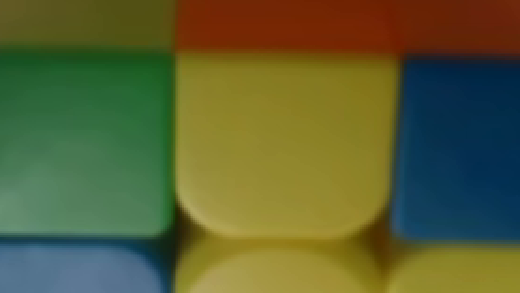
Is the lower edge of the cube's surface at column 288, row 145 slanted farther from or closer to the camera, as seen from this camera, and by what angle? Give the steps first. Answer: Normal (right, down, forward): (0.02, 0.48, -0.88)
Result: 29 degrees farther
